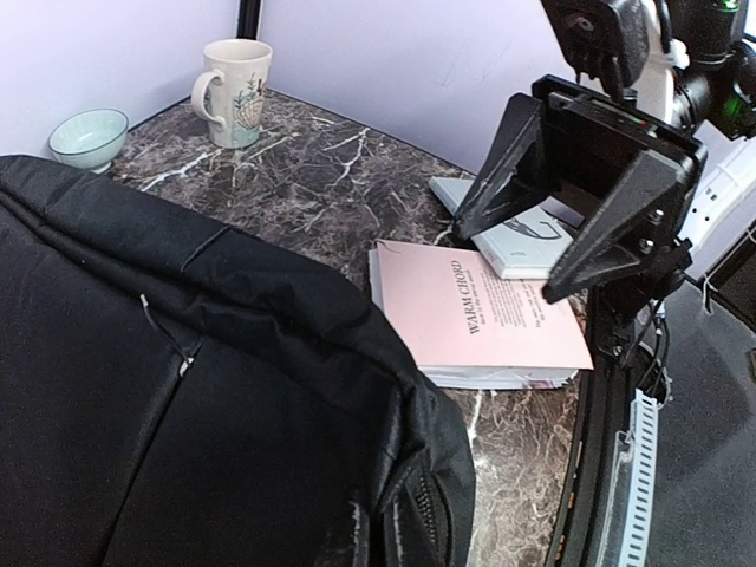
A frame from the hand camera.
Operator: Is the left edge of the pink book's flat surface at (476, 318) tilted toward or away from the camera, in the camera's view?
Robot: Toward
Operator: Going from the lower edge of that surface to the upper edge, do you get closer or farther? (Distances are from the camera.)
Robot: Farther
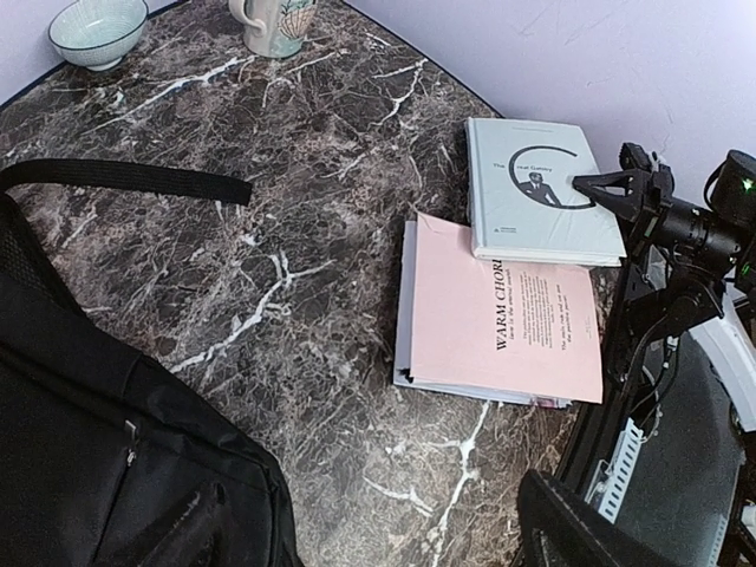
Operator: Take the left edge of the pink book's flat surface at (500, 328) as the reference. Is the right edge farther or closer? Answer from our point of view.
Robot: Farther
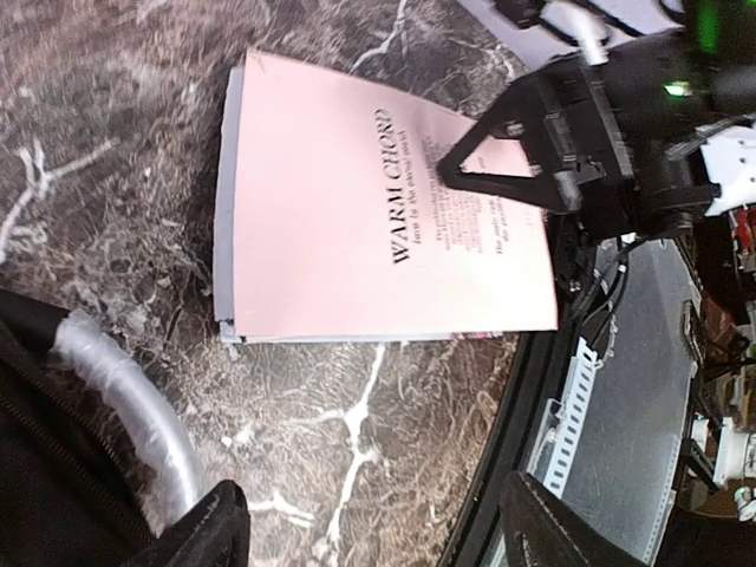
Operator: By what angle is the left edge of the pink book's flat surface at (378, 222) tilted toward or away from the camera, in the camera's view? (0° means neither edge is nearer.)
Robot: Toward by 31°
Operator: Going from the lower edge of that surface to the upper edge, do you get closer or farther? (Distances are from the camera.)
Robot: Farther
